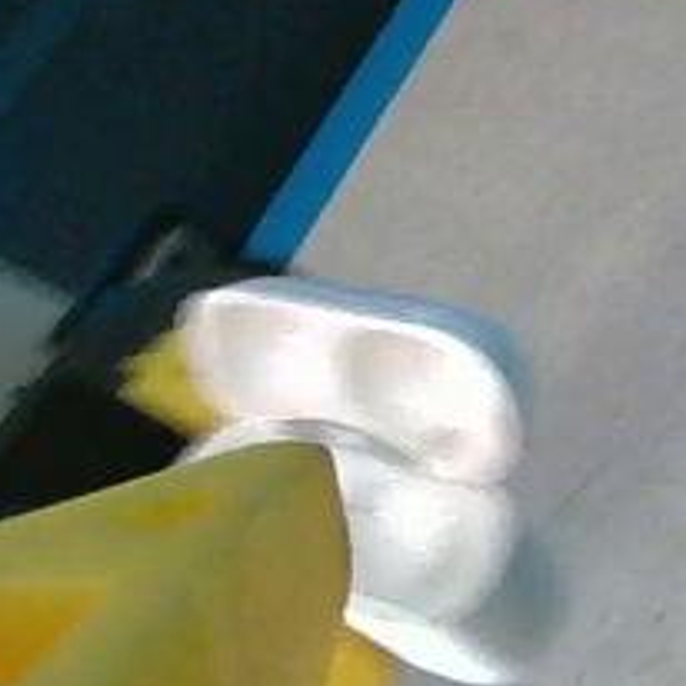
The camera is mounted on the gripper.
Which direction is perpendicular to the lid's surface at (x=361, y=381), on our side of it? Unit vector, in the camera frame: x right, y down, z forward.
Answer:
x=-0.68, y=0.35, z=-0.65
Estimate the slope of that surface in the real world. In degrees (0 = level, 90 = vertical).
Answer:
45°
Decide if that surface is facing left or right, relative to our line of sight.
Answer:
left
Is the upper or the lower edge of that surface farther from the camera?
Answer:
lower
